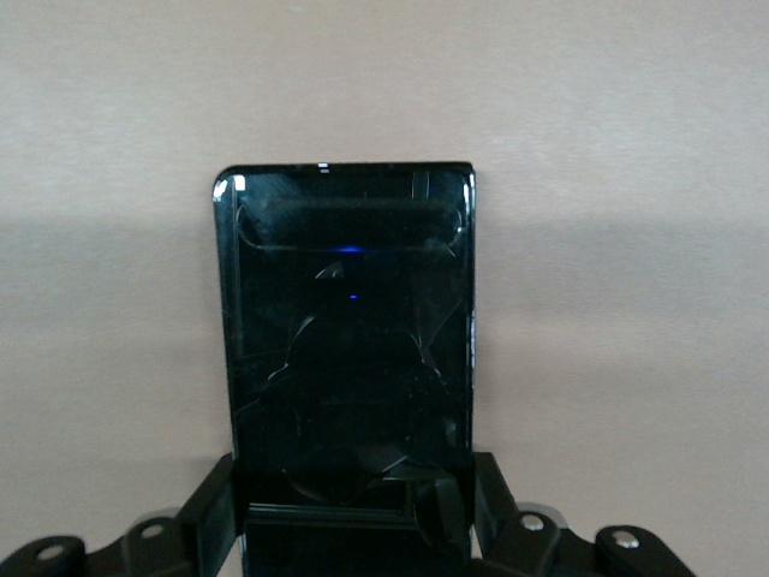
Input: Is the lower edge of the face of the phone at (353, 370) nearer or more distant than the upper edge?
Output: More distant.
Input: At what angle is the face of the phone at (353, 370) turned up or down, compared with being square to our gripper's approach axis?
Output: Down by 5 deg.
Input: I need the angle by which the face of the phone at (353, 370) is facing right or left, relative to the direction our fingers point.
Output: Right by 2 deg.
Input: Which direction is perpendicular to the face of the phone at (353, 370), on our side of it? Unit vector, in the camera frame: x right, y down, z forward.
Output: [0.03, 0.16, -0.99]
